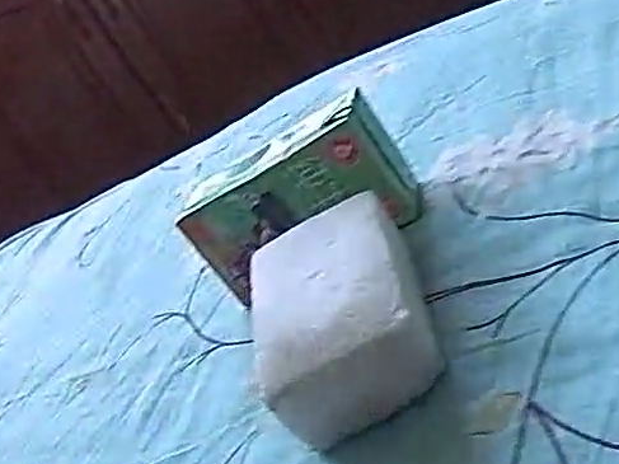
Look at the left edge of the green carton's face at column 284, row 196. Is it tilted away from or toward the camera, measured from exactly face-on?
away
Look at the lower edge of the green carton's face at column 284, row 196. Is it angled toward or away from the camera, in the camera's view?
away
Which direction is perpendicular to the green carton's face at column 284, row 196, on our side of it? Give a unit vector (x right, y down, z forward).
[-0.13, 0.55, -0.83]
